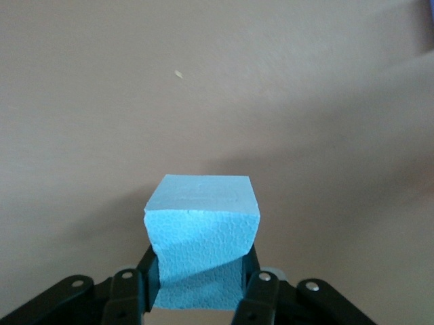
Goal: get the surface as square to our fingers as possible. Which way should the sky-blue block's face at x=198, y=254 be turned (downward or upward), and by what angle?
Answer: turn it 11° up
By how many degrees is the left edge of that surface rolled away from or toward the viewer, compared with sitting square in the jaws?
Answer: 1° toward
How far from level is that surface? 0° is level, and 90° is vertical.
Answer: 16°
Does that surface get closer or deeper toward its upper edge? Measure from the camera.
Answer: closer
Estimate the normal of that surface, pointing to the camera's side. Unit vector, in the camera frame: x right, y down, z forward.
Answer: [0.01, 0.26, -0.97]
